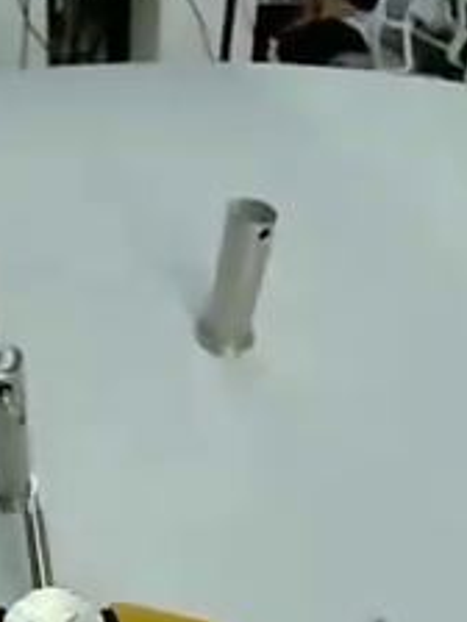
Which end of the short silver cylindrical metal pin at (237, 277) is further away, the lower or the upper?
The lower end

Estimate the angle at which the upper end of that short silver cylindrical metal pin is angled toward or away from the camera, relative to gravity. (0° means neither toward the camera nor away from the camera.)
Away from the camera by 1°

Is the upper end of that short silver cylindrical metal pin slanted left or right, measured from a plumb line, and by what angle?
Right by 1°

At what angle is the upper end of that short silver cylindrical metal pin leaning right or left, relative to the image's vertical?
Right by 14°

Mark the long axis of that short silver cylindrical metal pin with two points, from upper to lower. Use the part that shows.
(255, 199) and (217, 355)

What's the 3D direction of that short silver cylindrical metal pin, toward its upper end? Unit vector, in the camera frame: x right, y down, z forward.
(0.21, -0.77, -0.61)

